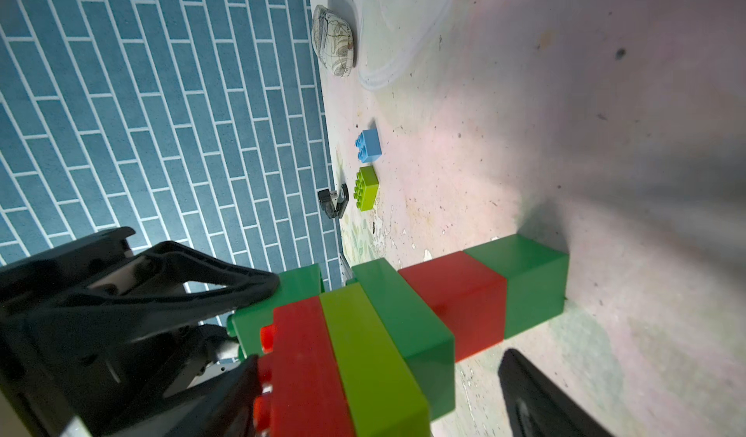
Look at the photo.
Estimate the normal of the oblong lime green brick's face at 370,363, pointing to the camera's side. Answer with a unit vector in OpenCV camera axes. [-0.09, -0.92, -0.38]
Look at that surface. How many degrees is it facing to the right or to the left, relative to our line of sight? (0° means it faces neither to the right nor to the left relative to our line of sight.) to the left by 7°
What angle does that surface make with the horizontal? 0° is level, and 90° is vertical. 89°
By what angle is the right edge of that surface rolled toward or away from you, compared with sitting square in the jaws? toward me by 5°
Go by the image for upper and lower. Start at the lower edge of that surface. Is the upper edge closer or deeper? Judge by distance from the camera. deeper
